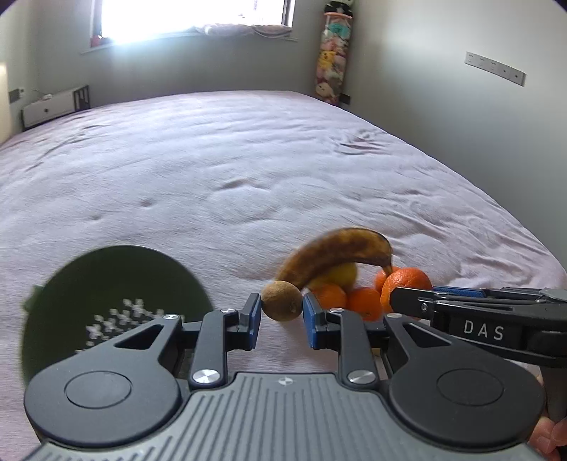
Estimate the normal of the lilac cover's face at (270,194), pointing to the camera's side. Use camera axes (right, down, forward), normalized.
(0.10, -0.78, -0.62)

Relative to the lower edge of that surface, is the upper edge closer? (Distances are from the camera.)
no

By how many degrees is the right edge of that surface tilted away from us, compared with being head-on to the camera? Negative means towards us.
8

